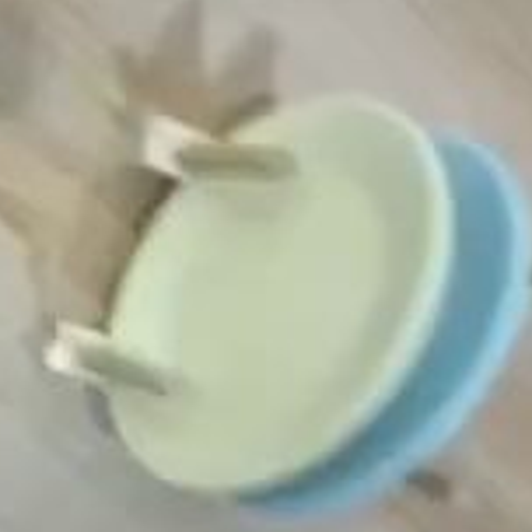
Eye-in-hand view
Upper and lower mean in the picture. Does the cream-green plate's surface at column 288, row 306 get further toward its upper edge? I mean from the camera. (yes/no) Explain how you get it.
Normal (right, down, forward): x=-0.69, y=-0.35, z=-0.63
Result: Yes
